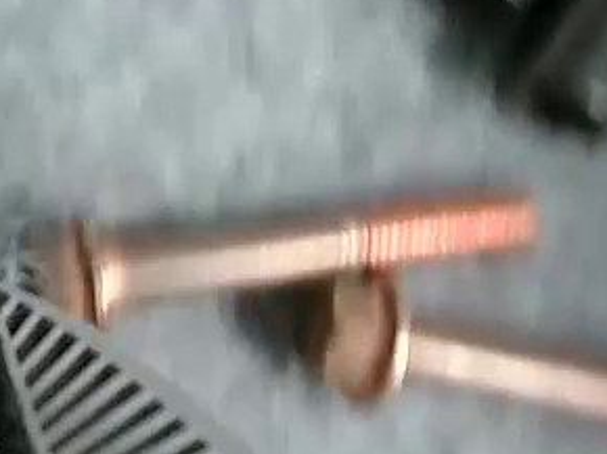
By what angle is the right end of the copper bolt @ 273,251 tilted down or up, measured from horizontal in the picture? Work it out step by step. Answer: Ends: right 536,218; left 42,281
Result: up by 7°
